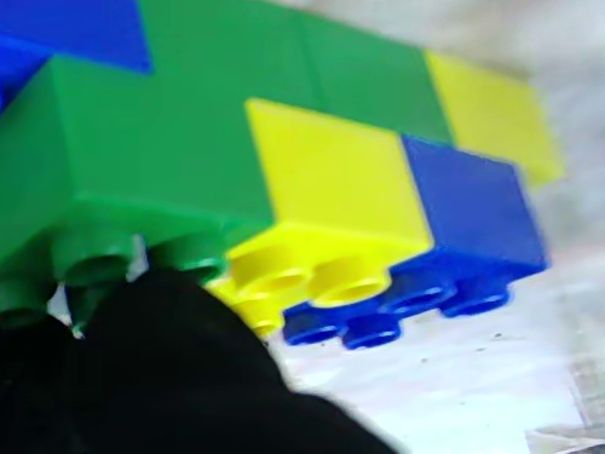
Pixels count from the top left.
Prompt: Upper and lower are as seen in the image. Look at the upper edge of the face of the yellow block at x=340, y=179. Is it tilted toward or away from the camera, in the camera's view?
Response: away from the camera

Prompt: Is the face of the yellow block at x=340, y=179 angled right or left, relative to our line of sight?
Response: right

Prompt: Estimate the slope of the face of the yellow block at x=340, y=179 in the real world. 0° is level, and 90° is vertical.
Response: 90 degrees

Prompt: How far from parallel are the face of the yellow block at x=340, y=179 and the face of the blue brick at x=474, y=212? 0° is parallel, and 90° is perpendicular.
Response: 1 degree

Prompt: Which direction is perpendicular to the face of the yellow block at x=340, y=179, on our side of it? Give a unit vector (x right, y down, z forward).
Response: (0.76, -0.42, -0.49)

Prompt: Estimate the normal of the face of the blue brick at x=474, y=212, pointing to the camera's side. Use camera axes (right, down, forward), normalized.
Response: (0.77, -0.41, -0.49)

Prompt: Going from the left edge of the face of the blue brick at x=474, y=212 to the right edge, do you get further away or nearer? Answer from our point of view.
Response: further away

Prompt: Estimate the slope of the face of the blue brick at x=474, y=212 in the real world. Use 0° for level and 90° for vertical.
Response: 89 degrees

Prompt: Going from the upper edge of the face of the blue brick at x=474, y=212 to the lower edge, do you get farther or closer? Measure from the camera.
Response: closer

